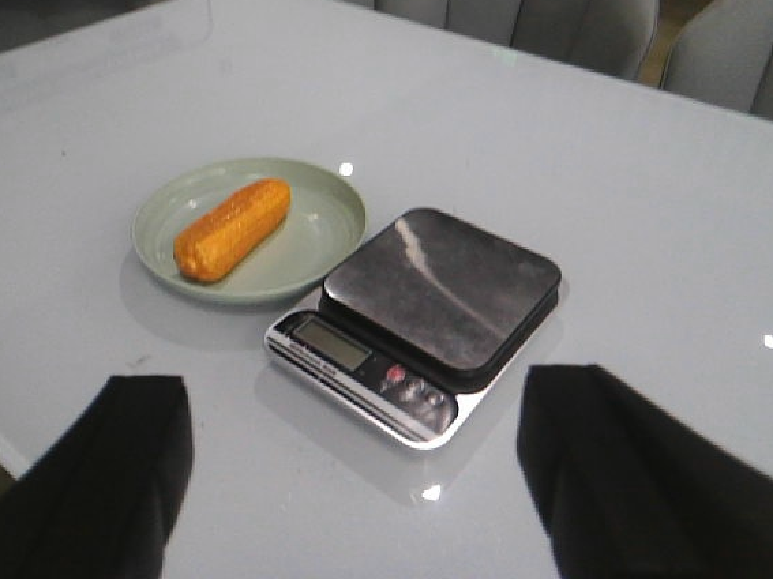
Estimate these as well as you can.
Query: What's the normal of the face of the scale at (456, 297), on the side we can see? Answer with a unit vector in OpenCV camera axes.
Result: x=0.05, y=-0.75, z=-0.66
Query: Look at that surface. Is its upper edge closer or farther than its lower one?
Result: farther
